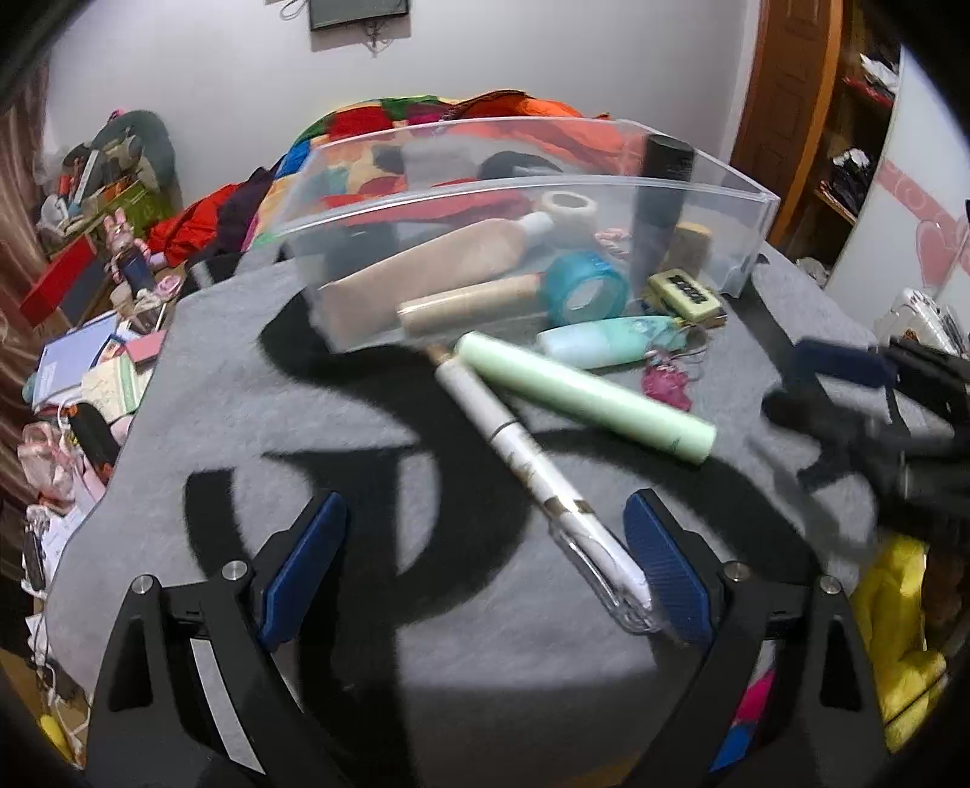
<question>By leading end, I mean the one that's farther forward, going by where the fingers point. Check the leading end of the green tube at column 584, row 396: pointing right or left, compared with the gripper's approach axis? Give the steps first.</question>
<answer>Ends: left column 456, row 345; right column 710, row 450
Axis, right to left (right, down, forward): x=-0.87, y=-0.38, z=0.31
Fingers: x=-0.01, y=-0.27, z=0.96
Result: Left</answer>
